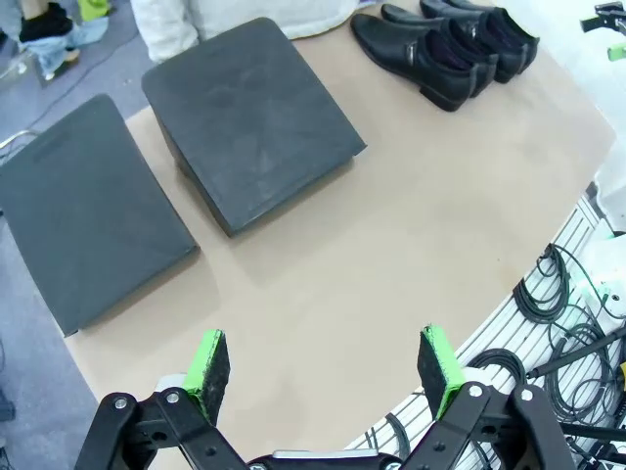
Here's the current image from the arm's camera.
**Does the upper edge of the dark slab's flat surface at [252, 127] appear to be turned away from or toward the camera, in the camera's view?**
Away from the camera.

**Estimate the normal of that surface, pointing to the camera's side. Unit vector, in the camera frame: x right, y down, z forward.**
[0.25, -0.08, -0.96]

